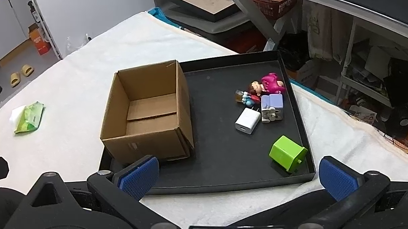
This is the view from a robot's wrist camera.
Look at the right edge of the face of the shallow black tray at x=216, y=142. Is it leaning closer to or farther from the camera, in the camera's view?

closer

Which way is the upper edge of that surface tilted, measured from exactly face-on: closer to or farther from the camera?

farther

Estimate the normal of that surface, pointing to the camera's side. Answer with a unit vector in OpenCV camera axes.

[-0.18, -0.63, -0.75]

